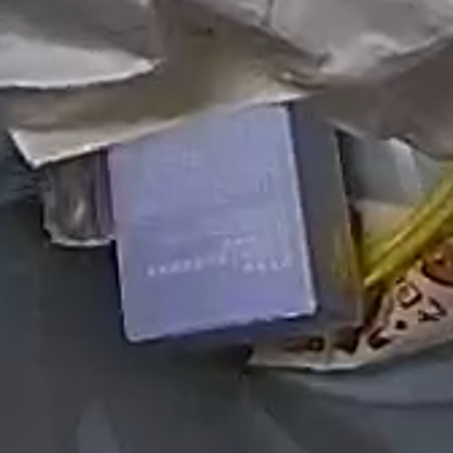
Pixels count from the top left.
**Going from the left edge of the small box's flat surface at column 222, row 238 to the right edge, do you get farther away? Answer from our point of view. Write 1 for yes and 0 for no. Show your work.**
Normal (right, down, forward): (-0.35, -0.09, -0.93)
Result: 0

